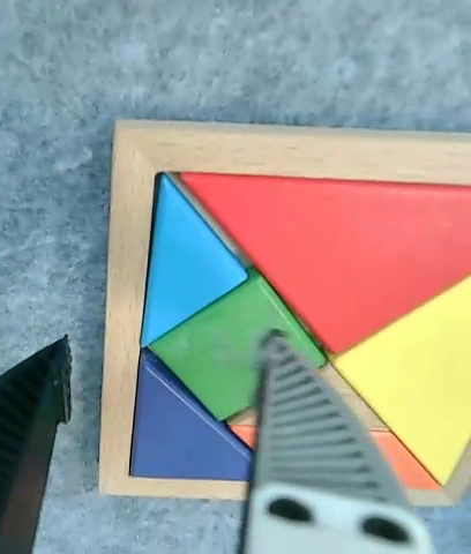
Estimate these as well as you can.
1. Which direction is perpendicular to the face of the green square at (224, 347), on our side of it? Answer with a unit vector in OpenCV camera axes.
x=0.17, y=0.47, z=-0.87
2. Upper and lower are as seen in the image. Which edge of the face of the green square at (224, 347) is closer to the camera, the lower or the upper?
Upper.
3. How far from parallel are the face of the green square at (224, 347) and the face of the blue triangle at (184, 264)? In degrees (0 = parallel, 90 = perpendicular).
1 degree.
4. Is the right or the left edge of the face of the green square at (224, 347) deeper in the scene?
Right.
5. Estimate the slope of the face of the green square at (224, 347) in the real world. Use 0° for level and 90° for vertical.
1 degree.
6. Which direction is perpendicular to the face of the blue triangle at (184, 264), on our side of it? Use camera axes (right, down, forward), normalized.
x=0.18, y=0.46, z=-0.87
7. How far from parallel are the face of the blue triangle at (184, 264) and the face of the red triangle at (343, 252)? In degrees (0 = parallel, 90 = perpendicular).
1 degree.
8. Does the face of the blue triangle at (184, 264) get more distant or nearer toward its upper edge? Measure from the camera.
Nearer.
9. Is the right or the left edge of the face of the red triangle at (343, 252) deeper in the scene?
Right.
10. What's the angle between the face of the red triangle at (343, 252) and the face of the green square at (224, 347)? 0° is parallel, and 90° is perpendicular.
1 degree.
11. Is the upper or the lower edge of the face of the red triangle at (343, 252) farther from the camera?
Lower.
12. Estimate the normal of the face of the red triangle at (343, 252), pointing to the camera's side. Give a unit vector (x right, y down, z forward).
x=0.19, y=0.46, z=-0.87
